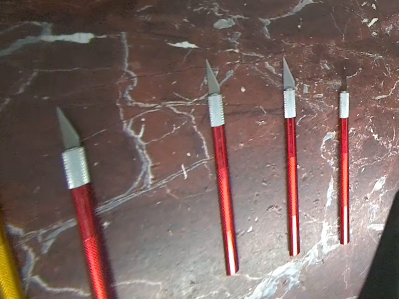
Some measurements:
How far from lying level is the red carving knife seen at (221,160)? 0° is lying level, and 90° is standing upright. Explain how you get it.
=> Ends: lower (233,274); upper (211,60)
Axis, upper to lower (right, down, forward): (0.18, 0.97, 0.14)
Up: (-0.06, 0.17, -0.98)
Result: 1 degree
